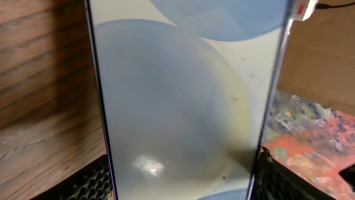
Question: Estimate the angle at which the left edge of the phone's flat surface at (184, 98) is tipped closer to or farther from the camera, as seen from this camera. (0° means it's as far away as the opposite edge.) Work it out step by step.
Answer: Normal (right, down, forward): x=0.00, y=0.40, z=-0.92
Result: Closer to the camera by 2°

